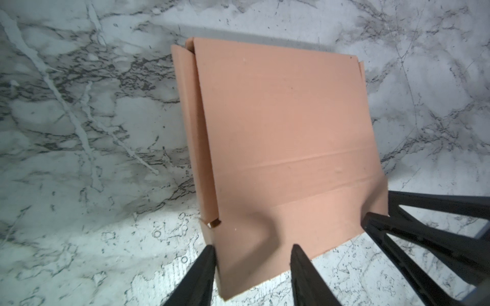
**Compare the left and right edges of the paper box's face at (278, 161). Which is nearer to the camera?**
left

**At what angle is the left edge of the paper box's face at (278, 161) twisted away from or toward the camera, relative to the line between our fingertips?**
toward by 21 deg

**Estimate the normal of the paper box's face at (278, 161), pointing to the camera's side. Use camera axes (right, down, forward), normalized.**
[0.34, -0.14, -0.93]

